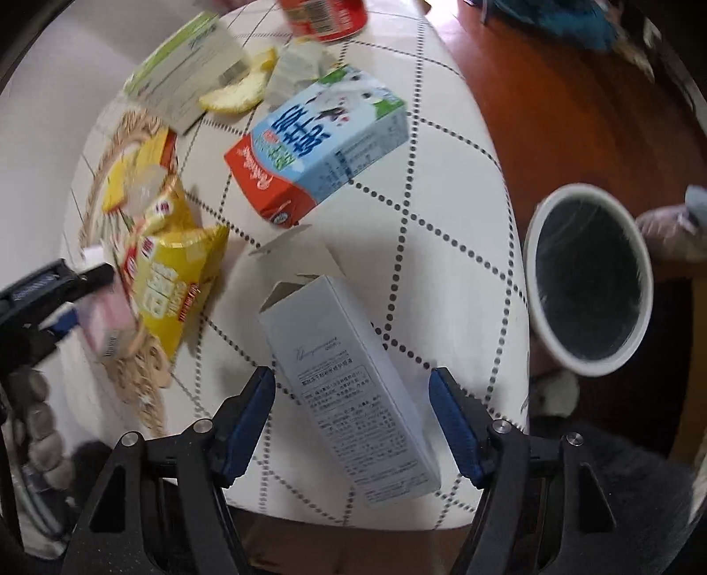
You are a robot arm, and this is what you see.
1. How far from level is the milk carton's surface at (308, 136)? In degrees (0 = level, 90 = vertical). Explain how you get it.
Normal (right, down, forward): x=-0.18, y=-0.05, z=-0.98
Up: x=-0.20, y=-0.07, z=-0.98
Result: 2 degrees
